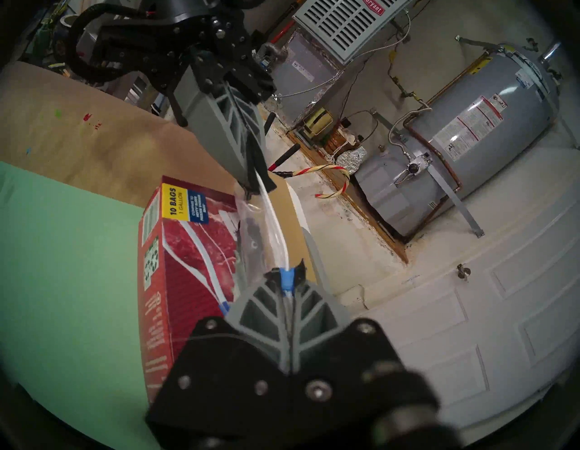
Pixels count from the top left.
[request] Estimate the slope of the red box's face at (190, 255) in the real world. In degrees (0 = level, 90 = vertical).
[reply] 7°.
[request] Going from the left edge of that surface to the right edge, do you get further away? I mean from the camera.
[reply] Yes.
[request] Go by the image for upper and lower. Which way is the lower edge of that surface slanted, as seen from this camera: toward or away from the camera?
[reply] Toward the camera.
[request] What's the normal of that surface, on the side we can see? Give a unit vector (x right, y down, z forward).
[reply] x=0.61, y=-0.50, z=-0.61
